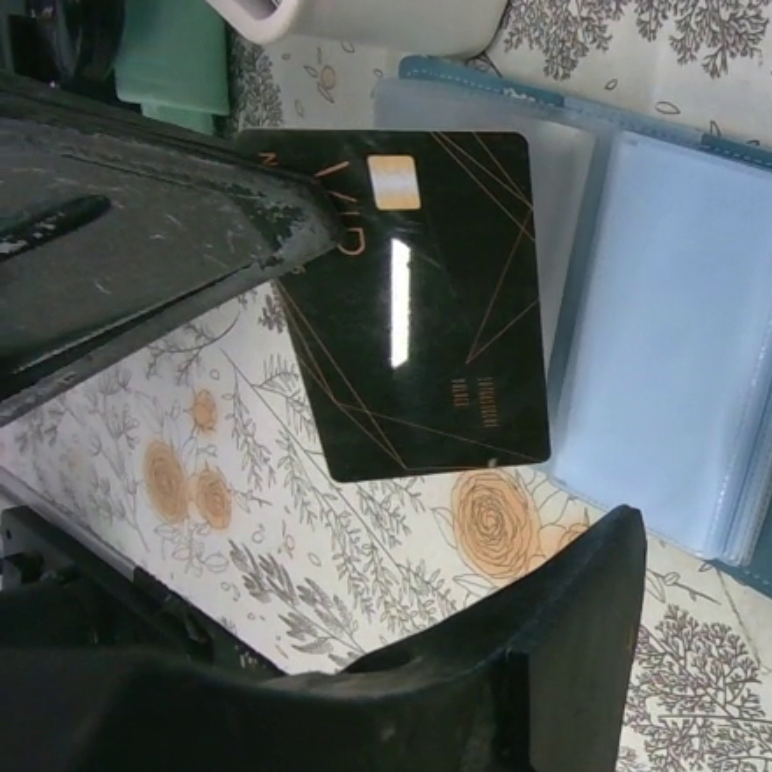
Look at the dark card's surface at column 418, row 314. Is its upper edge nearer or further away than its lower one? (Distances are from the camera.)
Nearer
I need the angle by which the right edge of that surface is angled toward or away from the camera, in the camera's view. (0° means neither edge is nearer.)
Toward by 4 degrees
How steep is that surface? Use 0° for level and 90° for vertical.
51 degrees
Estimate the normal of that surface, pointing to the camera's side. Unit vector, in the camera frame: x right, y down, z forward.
x=-0.09, y=0.46, z=-0.88
